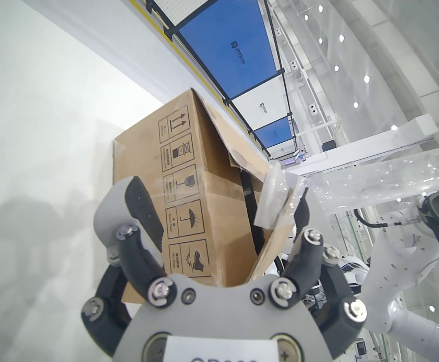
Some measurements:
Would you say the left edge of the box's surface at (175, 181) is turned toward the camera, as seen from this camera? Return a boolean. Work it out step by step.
Normal (right, down, forward): x=-0.48, y=-0.15, z=-0.86
Result: false

